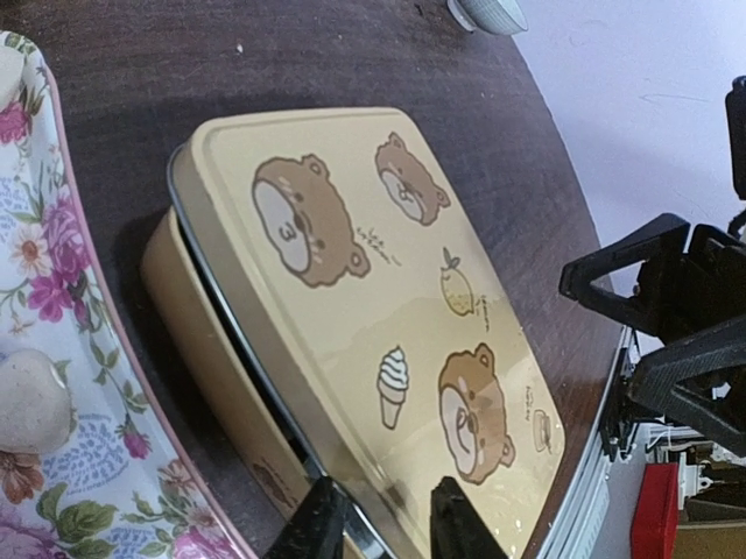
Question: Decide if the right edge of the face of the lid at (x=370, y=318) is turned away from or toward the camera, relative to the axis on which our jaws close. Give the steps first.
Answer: Normal (right, down, forward): x=0.69, y=-0.29, z=-0.67
Line between the fingertips: x=1.00, y=0.00, z=-0.03
Result: away

